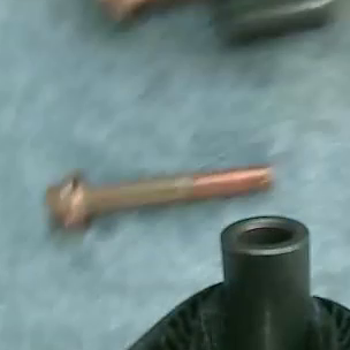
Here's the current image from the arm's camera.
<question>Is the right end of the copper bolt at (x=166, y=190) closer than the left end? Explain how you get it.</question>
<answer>Ends: right (x=272, y=176); left (x=47, y=207)
Axis, left to right (right, down, forward): [0.97, -0.14, -0.22]
Result: yes</answer>
